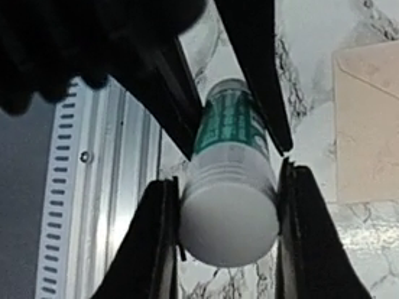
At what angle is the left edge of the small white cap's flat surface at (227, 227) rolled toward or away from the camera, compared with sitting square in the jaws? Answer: 0°.
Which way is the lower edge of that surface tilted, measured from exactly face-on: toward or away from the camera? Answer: Away from the camera.
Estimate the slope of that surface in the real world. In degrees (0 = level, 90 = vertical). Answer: 48°.
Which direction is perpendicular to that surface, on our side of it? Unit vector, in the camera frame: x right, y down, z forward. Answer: x=-0.02, y=0.50, z=-0.87
